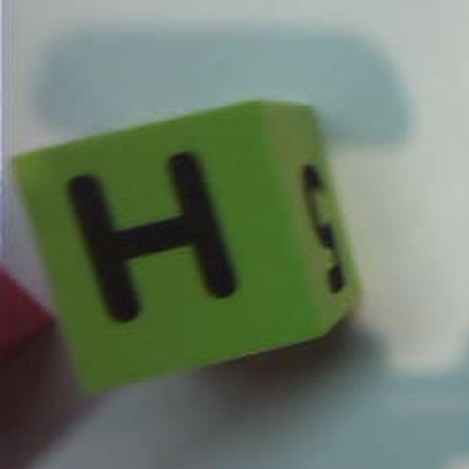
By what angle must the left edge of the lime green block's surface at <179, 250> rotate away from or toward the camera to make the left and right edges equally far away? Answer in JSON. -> {"turn": "toward", "degrees": 20}
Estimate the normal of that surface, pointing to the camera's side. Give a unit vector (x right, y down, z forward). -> x=-0.29, y=0.10, z=-0.95
